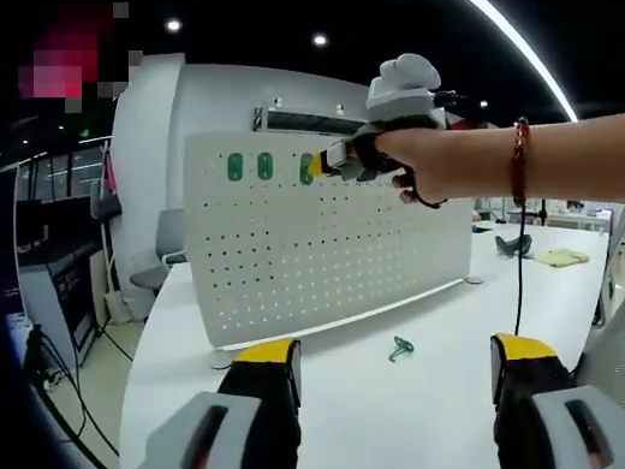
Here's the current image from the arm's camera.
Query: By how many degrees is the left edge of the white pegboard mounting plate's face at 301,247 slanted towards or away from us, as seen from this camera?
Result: 19 deg towards
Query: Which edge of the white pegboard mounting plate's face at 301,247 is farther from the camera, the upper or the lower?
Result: Lower
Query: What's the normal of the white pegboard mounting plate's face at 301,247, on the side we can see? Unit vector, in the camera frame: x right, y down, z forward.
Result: [0.36, 0.14, -0.92]
